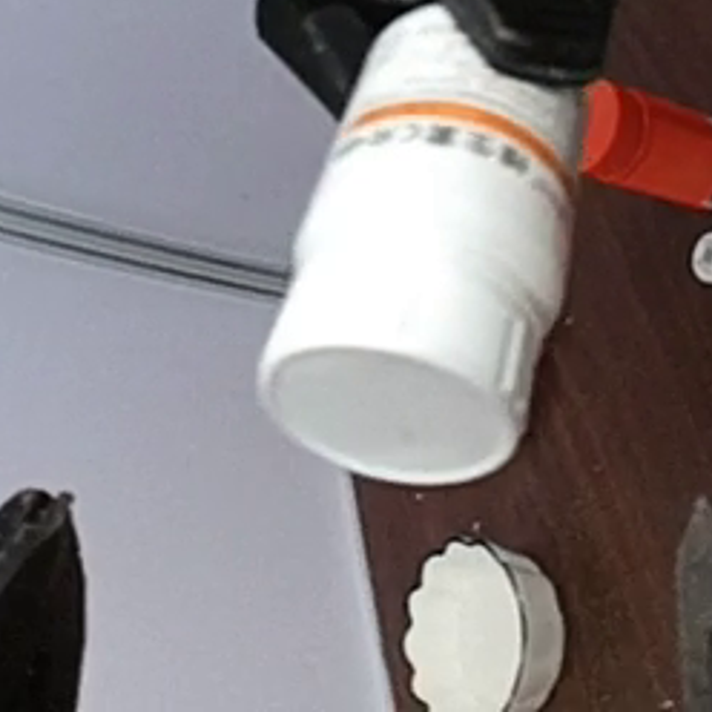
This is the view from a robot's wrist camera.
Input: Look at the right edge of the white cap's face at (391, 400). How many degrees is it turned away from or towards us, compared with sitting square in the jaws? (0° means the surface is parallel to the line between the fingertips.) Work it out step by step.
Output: Normal (right, down, forward): [-0.25, 0.78, -0.57]
Line between the fingertips: [1.00, 0.01, -0.03]
Result: 13 degrees towards
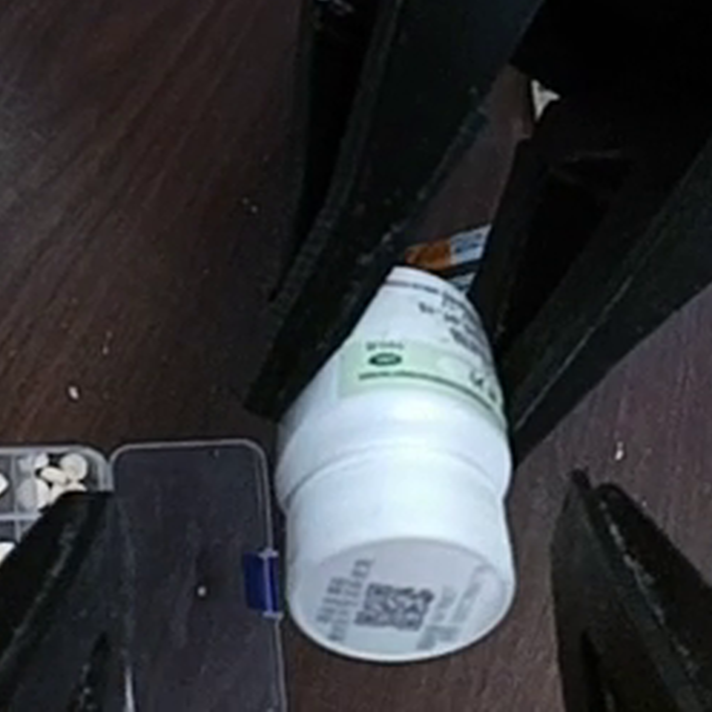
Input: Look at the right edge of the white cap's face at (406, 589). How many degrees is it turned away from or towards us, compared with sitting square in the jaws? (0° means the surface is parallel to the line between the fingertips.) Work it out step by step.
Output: Normal (right, down, forward): [-0.05, 0.60, -0.80]
Line between the fingertips: [1.00, -0.02, 0.01]
Result: 4 degrees towards
